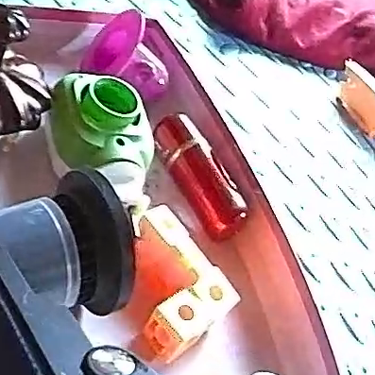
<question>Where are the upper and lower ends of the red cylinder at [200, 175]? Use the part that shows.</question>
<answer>[163, 118] and [234, 233]</answer>
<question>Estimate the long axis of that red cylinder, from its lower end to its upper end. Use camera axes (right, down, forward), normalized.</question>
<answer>(-0.52, -0.79, 0.31)</answer>
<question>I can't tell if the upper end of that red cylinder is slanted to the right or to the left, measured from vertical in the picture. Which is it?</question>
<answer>left</answer>
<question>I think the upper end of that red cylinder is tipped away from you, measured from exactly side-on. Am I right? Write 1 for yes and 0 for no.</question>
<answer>1</answer>
